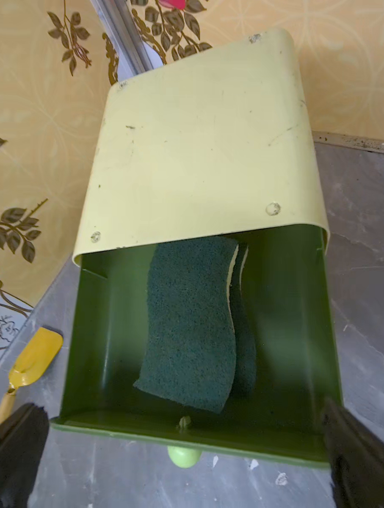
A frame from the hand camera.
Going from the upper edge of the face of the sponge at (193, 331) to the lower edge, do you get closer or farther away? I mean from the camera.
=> closer
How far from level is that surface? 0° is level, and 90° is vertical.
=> 6°
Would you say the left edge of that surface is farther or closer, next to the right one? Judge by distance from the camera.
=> farther
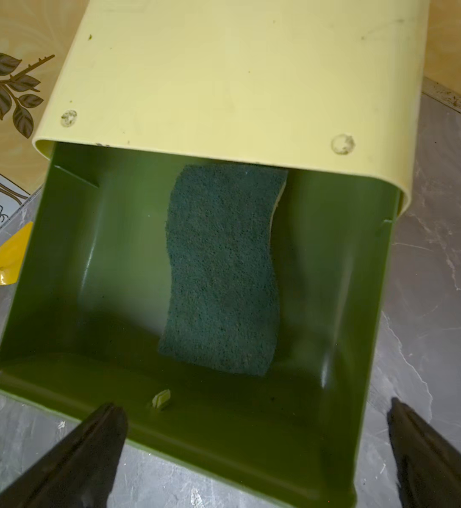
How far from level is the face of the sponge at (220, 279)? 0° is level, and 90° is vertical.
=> 10°
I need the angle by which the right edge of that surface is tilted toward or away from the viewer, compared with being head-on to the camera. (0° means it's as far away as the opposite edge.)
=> 18° toward
